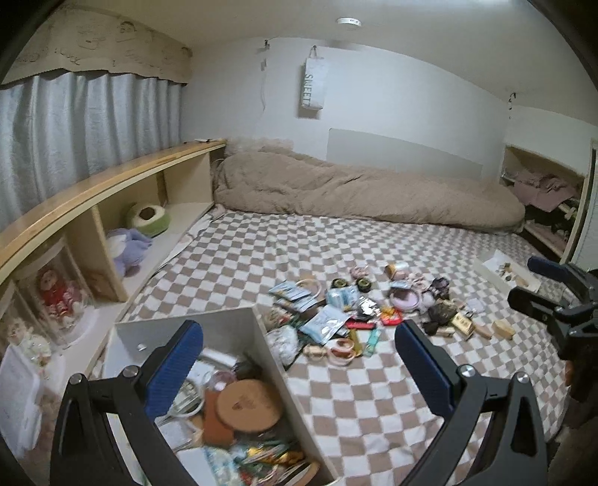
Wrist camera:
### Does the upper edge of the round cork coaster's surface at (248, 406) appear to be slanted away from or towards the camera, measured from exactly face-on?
away from the camera

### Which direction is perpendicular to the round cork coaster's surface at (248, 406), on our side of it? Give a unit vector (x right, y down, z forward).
x=0.09, y=-0.94, z=-0.34

